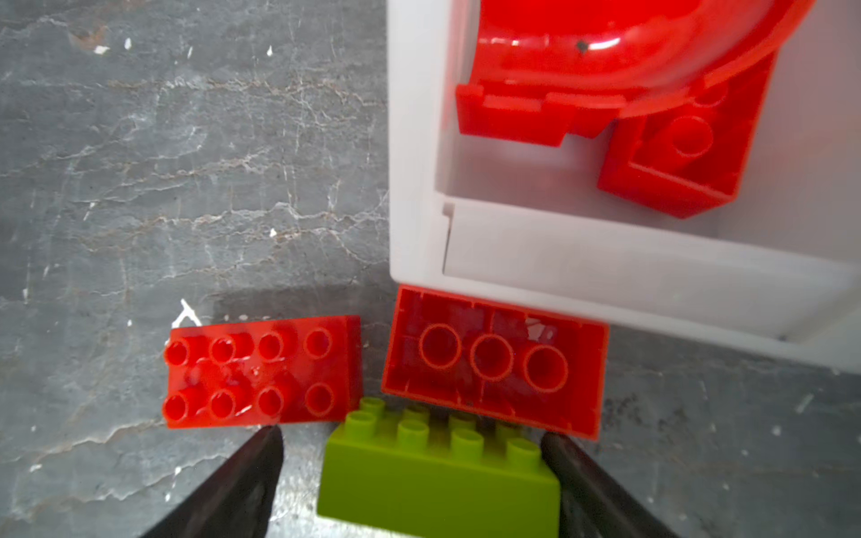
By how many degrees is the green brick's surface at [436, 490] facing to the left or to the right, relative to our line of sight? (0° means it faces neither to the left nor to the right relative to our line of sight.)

0 deg.

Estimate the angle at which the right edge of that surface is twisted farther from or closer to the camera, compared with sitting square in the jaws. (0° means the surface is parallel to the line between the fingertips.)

Closer to the camera by 4 deg.

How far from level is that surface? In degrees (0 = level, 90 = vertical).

3 deg.

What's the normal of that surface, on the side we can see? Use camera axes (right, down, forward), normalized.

[-0.01, -0.18, -0.98]

